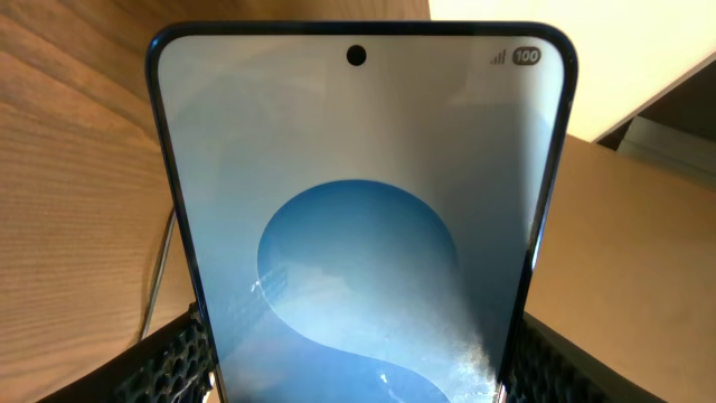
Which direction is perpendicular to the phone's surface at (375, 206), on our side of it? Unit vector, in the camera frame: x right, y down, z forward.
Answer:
[-0.05, 0.38, -0.93]
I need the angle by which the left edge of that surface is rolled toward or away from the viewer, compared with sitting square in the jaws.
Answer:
3° away from the viewer
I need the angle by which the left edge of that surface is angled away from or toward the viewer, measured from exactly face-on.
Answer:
1° away from the viewer
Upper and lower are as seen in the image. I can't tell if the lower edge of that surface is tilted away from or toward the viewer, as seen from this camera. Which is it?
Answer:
away from the viewer
